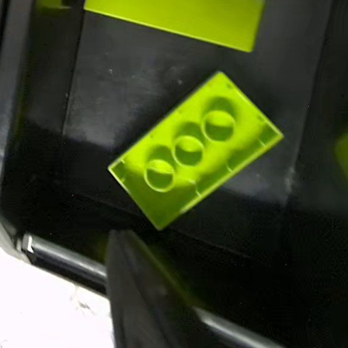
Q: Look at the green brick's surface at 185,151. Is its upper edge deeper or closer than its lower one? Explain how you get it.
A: Normal (right, down, forward): [-0.09, 0.21, -0.97]
Result: Closer.
